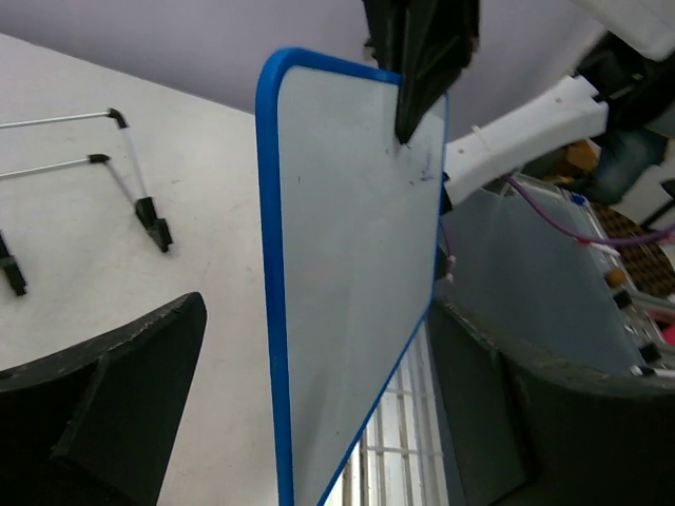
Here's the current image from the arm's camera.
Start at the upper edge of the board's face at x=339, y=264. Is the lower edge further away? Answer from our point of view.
yep

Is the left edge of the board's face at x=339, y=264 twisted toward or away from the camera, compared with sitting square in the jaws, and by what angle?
65° toward the camera

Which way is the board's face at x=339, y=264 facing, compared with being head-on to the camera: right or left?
right

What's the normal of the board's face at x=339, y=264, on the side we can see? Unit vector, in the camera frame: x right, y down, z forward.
x=0.91, y=0.13, z=-0.39

